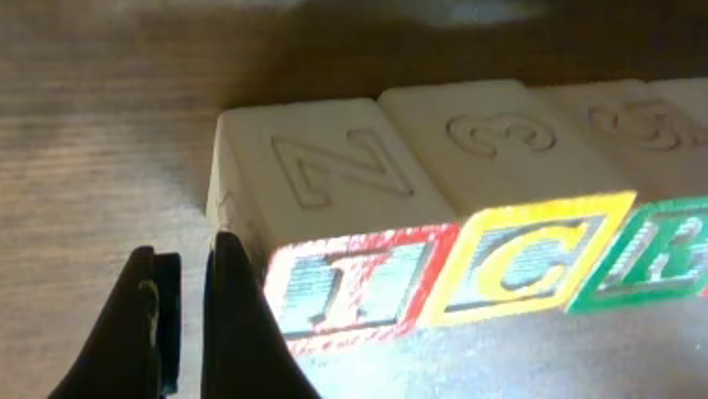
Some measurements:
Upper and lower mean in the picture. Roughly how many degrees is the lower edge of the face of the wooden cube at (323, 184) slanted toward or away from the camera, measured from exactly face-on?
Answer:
toward by 41°
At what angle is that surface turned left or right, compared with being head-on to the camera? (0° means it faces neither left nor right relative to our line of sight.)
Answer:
right by 13°
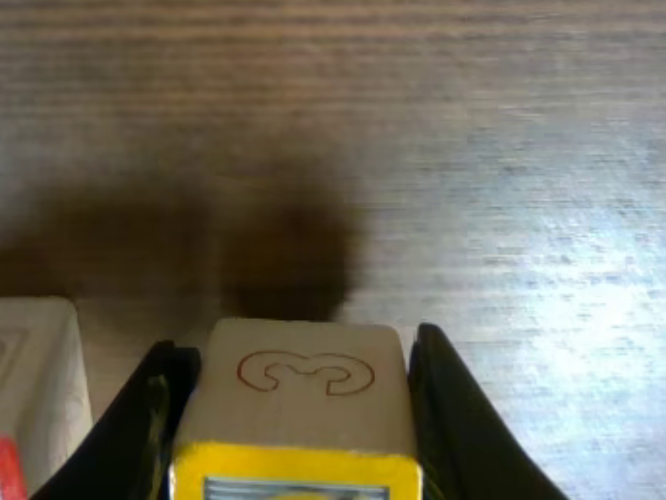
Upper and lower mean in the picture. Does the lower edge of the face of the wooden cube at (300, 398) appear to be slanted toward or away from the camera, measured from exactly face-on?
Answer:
toward
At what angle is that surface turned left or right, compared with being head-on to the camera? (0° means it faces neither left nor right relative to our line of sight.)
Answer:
right by 1°
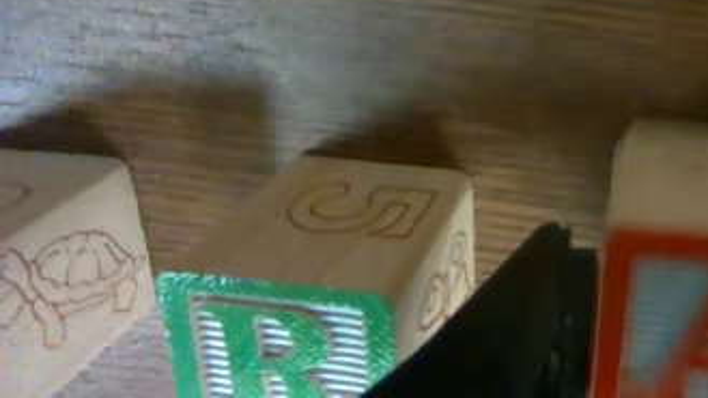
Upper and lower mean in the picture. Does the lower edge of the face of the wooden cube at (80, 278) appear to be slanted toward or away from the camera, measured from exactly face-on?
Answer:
away
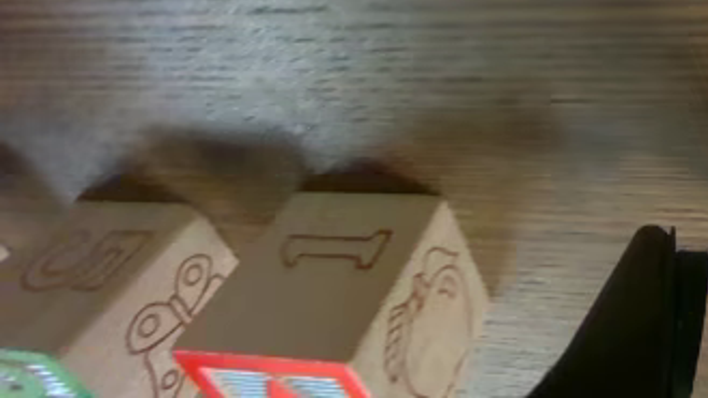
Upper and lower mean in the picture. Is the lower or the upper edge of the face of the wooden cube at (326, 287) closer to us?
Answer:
lower
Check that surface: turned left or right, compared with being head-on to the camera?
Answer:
left
